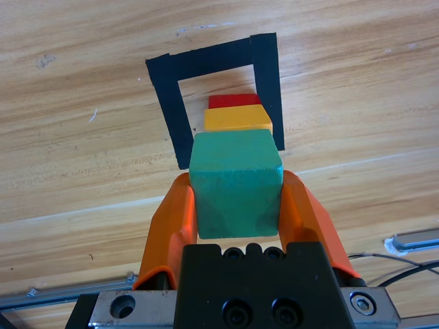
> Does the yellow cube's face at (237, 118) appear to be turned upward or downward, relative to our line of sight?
up
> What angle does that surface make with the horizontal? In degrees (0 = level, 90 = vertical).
89°
